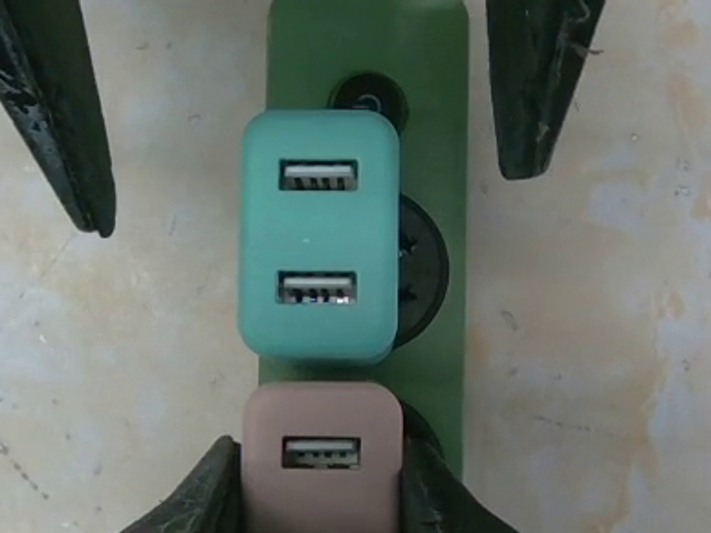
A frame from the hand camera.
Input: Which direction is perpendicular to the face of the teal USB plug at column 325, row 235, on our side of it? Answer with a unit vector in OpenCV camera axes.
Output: (0.04, -0.10, -0.99)
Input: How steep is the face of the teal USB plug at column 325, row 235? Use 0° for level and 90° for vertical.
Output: 3 degrees
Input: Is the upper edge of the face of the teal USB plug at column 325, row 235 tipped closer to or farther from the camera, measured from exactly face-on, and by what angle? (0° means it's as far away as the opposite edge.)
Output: 8 degrees farther
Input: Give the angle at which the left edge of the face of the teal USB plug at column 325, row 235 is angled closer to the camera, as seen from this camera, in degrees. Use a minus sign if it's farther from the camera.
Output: 0
